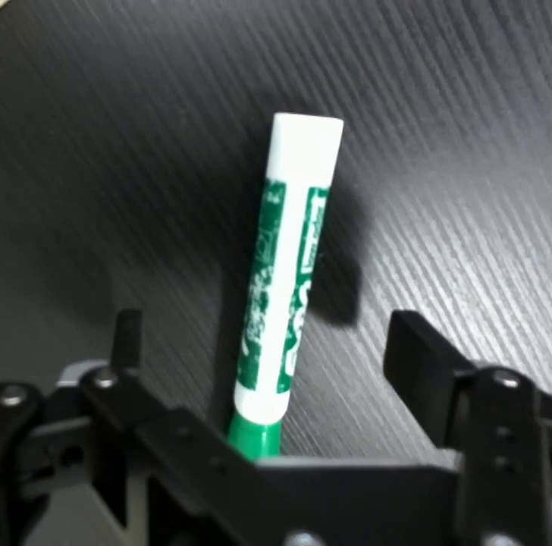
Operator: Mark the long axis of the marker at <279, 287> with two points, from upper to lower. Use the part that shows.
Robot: <308, 115> and <251, 459>
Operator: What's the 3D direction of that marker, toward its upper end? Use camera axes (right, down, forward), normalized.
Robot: [0.15, -0.94, -0.30]
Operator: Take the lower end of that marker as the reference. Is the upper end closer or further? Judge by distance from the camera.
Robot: closer
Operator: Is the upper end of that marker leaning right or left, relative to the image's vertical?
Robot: right
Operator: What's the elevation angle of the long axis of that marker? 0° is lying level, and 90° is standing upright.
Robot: 1 degree
